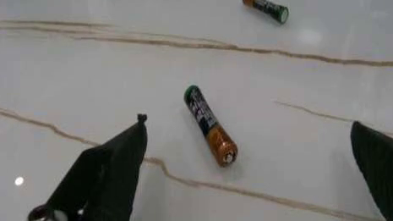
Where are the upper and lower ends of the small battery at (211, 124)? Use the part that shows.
(189, 87) and (233, 161)
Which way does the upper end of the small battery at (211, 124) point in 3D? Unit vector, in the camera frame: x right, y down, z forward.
[-0.42, -0.55, 0.73]
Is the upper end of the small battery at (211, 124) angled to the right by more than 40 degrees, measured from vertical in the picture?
No.
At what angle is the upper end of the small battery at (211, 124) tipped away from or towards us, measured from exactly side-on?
Away by 44 degrees.
